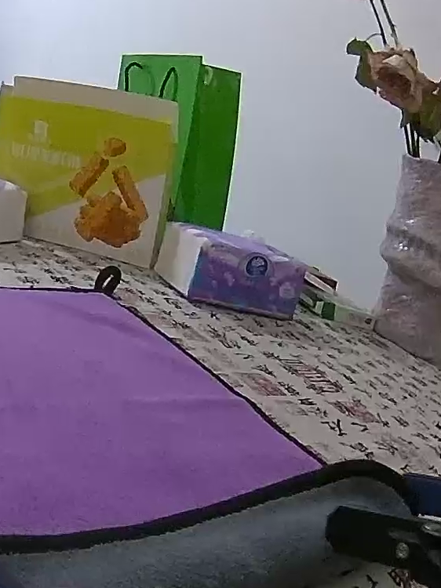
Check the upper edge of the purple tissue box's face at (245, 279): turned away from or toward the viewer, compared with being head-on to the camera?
toward the viewer

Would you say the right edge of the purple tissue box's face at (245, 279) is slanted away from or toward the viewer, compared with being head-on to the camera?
away from the viewer

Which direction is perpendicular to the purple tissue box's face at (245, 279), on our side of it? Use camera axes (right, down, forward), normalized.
x=0.42, y=0.27, z=-0.87

